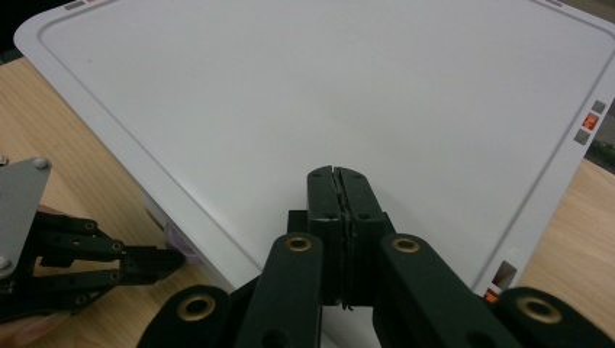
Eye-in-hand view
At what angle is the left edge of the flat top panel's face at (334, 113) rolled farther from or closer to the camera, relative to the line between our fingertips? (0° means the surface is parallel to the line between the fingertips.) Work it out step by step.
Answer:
Normal (right, down, forward): [0.06, -0.55, -0.83]
Line between the fingertips: [1.00, 0.01, 0.01]
Result: Closer by 3°.
